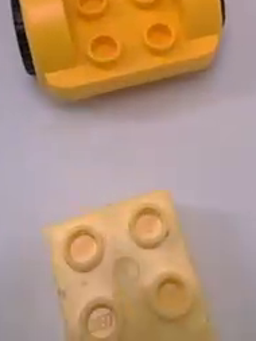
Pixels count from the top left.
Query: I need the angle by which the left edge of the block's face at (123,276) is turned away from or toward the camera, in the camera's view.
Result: 2° toward
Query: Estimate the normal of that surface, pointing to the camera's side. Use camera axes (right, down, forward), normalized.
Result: [0.04, -0.27, -0.96]
